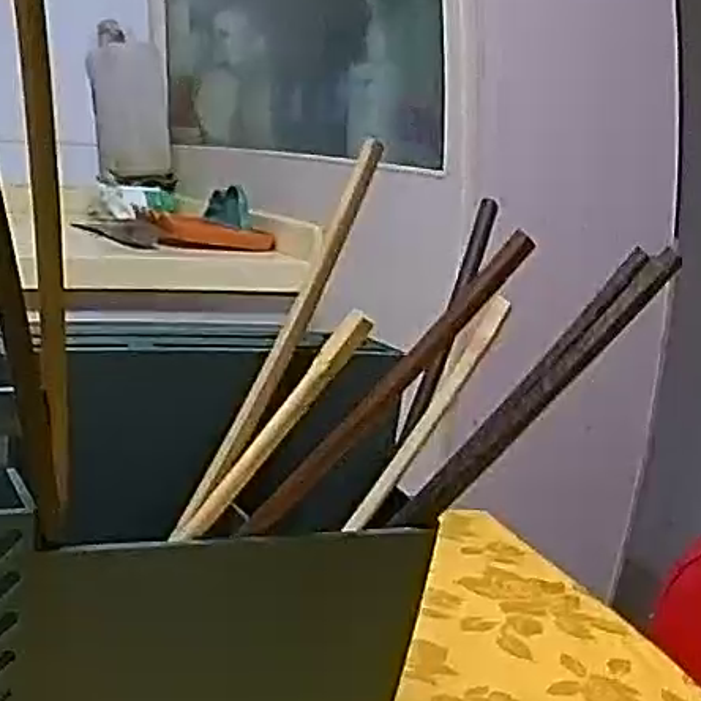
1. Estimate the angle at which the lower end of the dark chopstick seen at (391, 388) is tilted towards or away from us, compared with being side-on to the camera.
Away by 2 deg.
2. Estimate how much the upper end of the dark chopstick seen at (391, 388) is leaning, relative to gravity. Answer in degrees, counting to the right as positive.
37
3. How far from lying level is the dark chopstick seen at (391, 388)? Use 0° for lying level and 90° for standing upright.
53 deg.
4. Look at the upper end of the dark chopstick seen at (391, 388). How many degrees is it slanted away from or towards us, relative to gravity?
Away by 10 deg.
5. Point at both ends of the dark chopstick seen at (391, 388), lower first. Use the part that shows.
(245, 536) and (527, 235)
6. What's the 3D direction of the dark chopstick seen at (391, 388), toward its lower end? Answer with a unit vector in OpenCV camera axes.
x=-0.70, y=0.72, z=0.04
